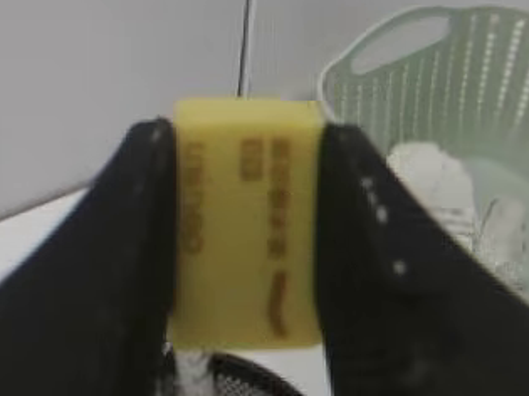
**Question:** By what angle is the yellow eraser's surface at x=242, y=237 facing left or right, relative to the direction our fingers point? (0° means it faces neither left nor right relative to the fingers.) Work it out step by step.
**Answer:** Normal (right, down, forward): (0.07, 0.41, -0.91)
Fingers: (-0.03, -0.60, 0.80)
Result: Right by 2 degrees

